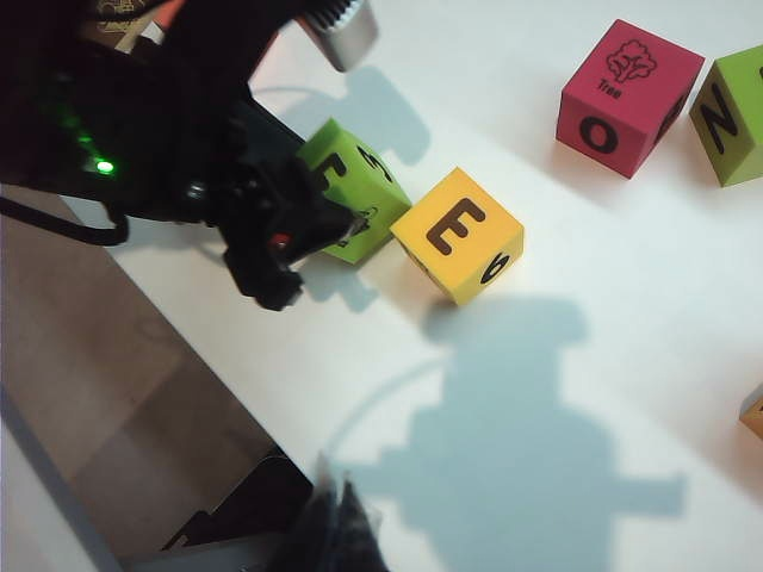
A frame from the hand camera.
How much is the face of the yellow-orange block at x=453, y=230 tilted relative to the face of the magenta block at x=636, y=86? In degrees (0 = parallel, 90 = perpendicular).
1 degree
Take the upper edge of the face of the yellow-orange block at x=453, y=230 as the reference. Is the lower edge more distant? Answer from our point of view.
no
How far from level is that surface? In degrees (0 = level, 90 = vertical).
1 degree
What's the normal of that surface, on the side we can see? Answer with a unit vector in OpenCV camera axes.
[-0.23, -0.25, -0.94]
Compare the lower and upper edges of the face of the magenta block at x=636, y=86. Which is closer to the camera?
lower
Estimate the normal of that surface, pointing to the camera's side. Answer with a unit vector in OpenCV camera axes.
[-0.25, -0.24, -0.94]
